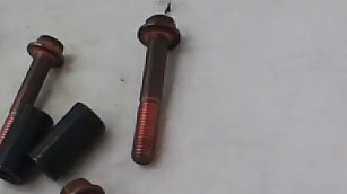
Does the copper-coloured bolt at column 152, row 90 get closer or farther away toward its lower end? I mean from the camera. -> closer
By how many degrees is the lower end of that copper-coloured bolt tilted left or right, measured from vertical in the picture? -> 8° left
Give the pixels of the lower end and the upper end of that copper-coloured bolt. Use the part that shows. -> column 142, row 164 and column 162, row 14
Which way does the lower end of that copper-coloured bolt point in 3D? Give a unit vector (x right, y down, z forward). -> [-0.09, 0.81, -0.58]
